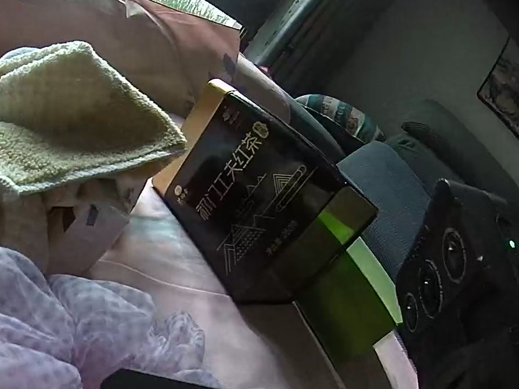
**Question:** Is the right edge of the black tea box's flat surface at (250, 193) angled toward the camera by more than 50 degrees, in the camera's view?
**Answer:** No.

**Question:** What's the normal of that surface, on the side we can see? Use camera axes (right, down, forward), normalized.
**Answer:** (-0.54, -0.18, -0.82)

